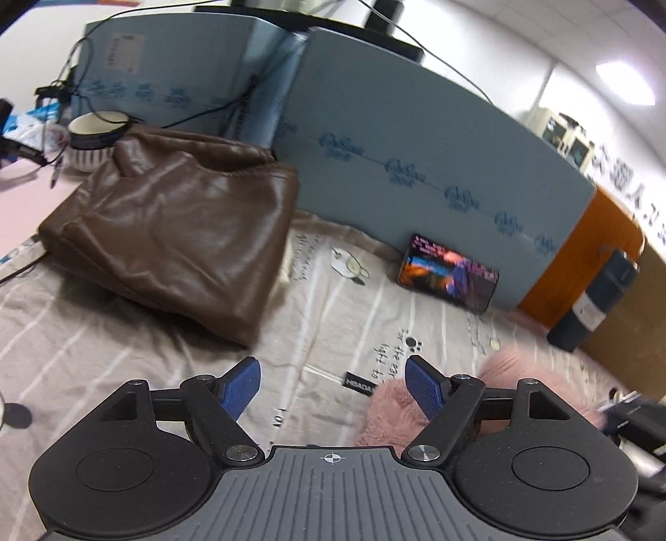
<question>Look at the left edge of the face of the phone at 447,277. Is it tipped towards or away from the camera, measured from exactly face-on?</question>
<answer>Towards</answer>
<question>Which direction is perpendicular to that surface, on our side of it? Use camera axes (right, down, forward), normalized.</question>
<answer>x=0.12, y=0.10, z=-0.99</answer>
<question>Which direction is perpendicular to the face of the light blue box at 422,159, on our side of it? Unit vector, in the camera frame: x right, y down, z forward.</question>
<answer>x=-0.06, y=0.54, z=-0.84</answer>
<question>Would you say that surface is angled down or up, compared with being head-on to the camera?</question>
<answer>Down</answer>
